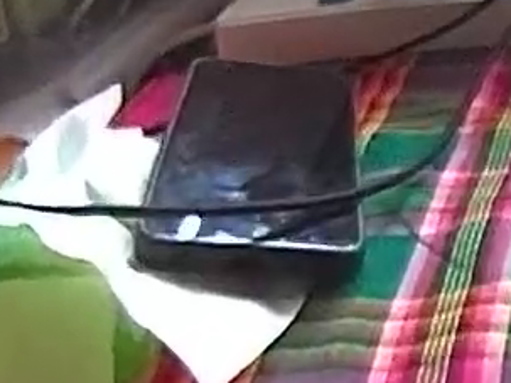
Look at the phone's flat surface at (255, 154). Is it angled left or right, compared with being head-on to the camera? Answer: Right
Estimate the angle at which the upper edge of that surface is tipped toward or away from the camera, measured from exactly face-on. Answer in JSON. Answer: {"direction": "away", "degrees": 66}
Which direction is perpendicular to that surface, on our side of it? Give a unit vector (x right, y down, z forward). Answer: x=0.12, y=-0.89, z=-0.44
